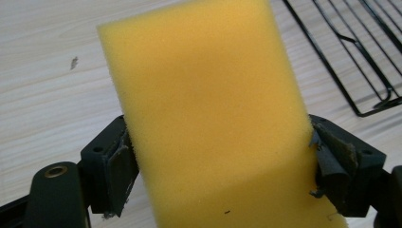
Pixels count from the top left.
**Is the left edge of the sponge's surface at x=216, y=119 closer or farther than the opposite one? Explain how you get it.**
Normal (right, down, forward): [0.07, -0.08, -0.99]
Result: closer

